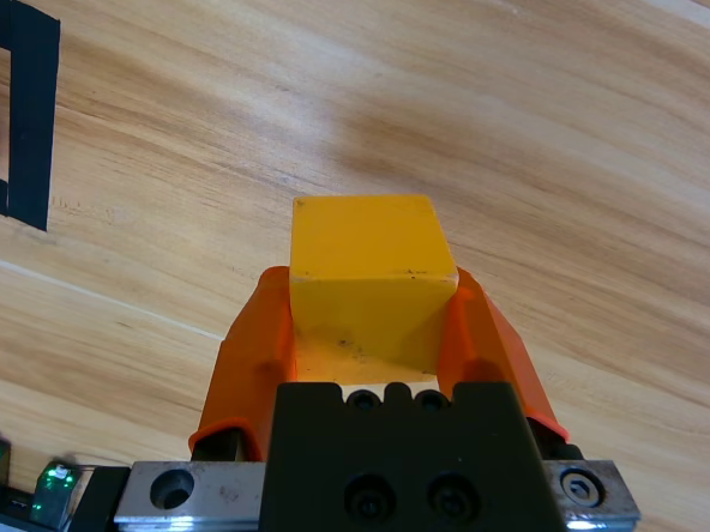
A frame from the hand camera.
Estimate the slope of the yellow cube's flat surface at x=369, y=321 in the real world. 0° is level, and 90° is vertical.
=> 11°
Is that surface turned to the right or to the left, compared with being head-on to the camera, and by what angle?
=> 6° right
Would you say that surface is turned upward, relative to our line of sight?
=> Nope
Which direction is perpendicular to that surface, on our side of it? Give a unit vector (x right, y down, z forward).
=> (0.05, 0.62, -0.78)
